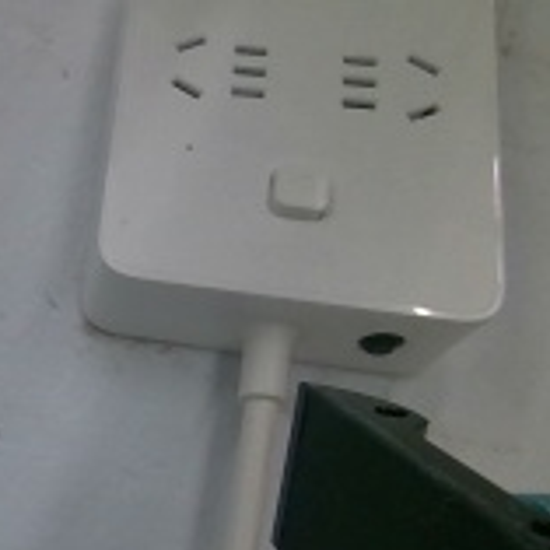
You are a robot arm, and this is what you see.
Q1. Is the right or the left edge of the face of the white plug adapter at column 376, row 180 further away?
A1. Right

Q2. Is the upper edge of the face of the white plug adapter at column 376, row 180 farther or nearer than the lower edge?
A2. Farther

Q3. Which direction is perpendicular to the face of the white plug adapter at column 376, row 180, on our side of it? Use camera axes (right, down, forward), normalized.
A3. x=0.31, y=-0.48, z=-0.82

